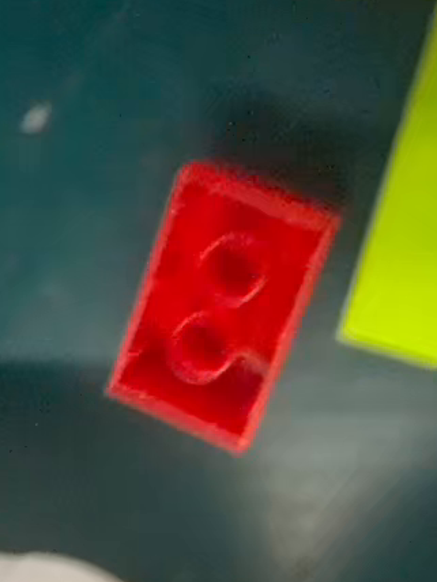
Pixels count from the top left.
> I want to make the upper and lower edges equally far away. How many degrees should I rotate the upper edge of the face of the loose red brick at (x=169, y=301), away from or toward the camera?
turn it 12 degrees away from the camera
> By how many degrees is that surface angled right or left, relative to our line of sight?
12 degrees left
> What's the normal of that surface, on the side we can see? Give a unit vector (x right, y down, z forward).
(-0.16, 0.20, -0.97)
